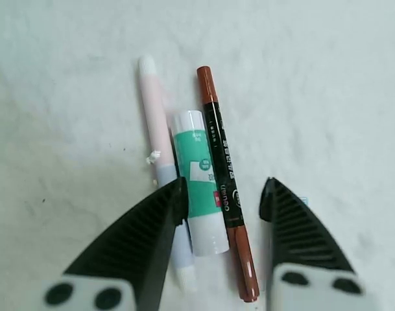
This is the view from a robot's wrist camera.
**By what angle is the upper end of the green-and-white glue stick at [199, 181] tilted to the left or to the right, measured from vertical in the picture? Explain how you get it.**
Ends: upper [186, 110]; lower [212, 254]
Result: Left by 11 degrees.

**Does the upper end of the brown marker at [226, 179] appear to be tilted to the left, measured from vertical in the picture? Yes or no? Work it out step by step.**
Ends: upper [202, 66]; lower [251, 302]
Result: Yes.

